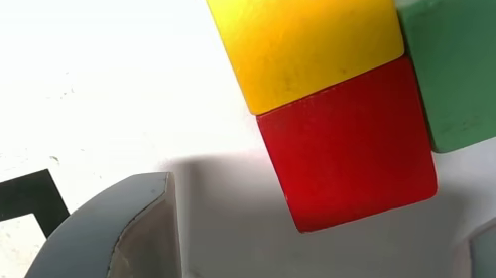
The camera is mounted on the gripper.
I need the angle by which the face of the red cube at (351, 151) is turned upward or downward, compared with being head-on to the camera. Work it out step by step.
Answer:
Normal (right, down, forward): (-0.02, 0.26, -0.97)
Result: 17 degrees downward
